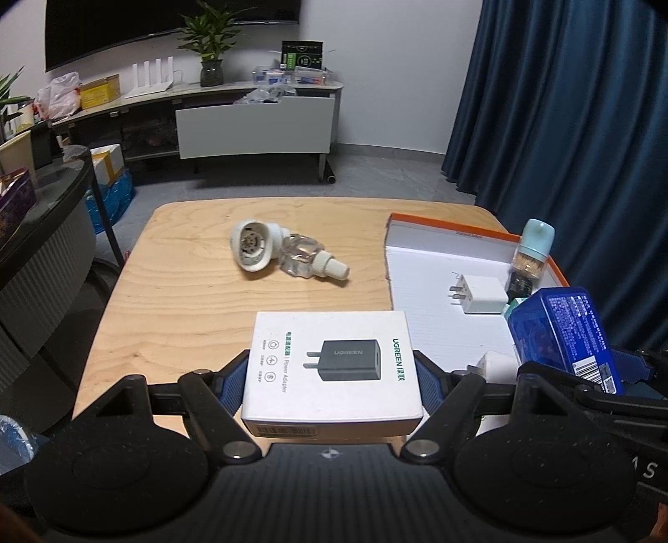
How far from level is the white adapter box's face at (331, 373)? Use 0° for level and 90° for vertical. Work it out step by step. Normal (right, down, forward): (0.00, -0.72, -0.70)
Up: (0.10, -0.75, -0.65)
Result: 6 degrees
